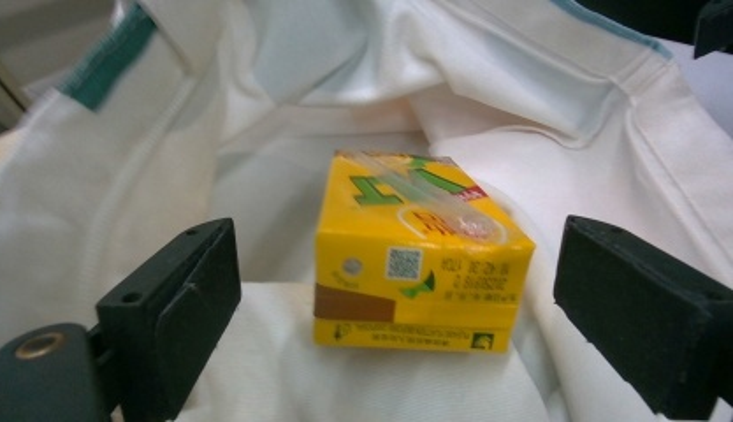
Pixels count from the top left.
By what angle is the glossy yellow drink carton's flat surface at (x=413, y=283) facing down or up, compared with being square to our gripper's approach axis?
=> down by 1 degree
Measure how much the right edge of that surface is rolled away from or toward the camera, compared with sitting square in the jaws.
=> 0 degrees
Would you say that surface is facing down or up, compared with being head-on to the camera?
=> down
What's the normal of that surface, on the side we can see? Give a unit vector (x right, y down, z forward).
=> [0.01, 0.34, -0.94]
